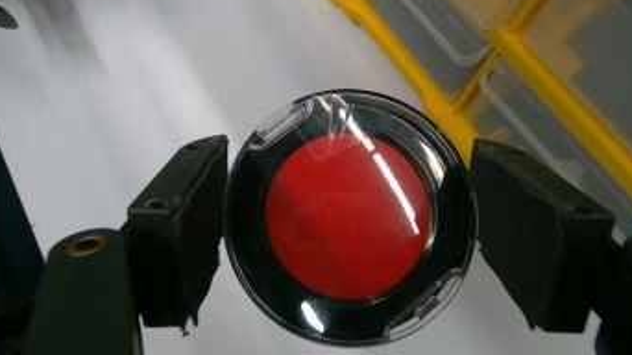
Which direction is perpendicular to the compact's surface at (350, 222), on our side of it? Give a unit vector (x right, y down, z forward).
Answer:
x=0.02, y=-0.10, z=-0.99
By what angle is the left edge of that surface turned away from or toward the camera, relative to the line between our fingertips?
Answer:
1 degree away.
